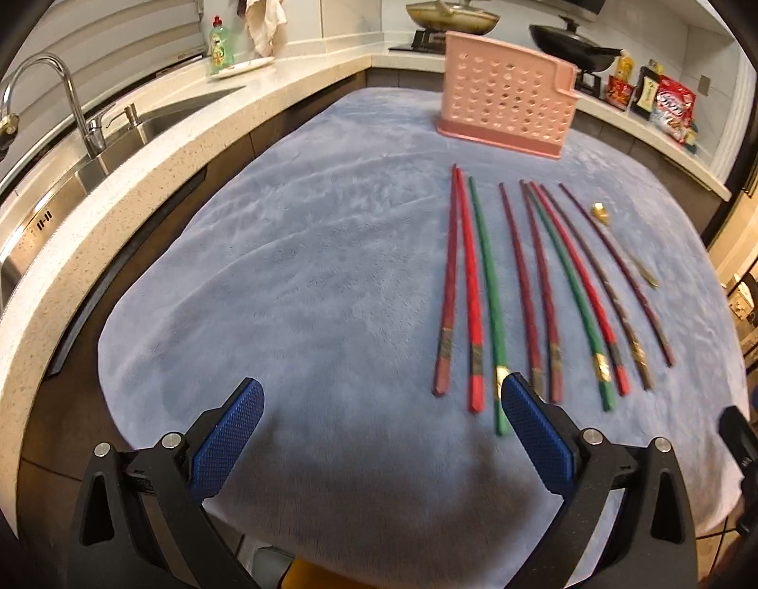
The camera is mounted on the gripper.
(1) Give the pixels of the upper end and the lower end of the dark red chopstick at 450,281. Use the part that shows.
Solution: 454,166 and 439,396
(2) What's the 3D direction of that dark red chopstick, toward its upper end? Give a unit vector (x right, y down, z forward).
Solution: x=0.20, y=-0.79, z=0.58
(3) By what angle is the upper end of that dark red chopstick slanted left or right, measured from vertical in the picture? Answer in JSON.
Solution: {"direction": "right", "degrees": 4}
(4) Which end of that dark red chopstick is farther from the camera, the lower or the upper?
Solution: Upper.
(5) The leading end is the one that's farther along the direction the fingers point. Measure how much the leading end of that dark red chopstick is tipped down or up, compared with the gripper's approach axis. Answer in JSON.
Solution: {"direction": "up", "degrees": 38}
